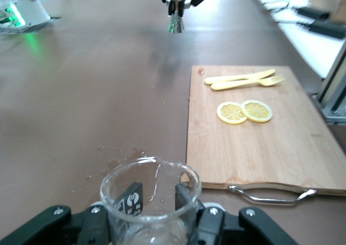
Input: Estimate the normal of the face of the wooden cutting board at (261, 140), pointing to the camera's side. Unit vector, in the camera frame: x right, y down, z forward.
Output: x=-0.04, y=-0.71, z=-0.70
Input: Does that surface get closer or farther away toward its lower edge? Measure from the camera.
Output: closer
